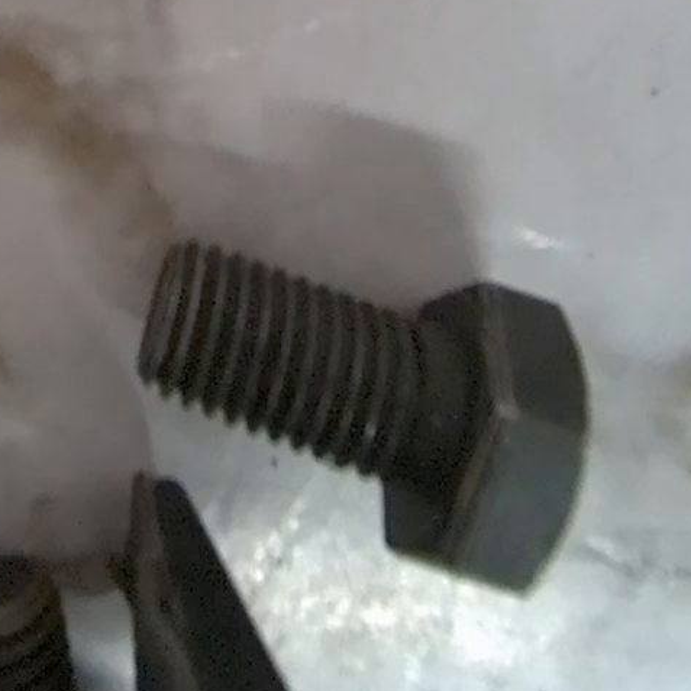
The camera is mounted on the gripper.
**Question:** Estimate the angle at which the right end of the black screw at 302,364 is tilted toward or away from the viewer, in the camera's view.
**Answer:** 5° away from the viewer.

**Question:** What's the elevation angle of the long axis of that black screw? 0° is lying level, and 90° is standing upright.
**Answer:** 19°.

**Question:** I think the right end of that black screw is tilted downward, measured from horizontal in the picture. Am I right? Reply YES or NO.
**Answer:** YES

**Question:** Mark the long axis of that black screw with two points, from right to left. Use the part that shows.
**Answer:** 470,436 and 151,301

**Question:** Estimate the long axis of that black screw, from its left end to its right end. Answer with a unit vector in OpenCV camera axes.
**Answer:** (0.94, 0.32, 0.12)

